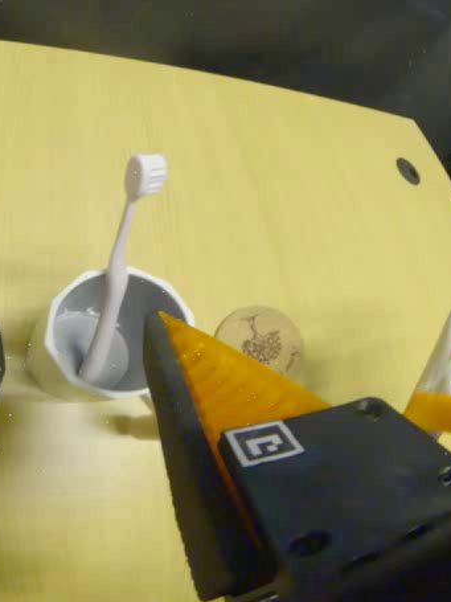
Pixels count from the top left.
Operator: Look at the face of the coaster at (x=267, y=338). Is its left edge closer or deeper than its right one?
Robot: Closer.
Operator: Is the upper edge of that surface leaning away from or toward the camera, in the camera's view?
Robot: Away from the camera.
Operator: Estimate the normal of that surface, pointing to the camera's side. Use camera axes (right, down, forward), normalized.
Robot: x=0.50, y=-0.33, z=-0.80
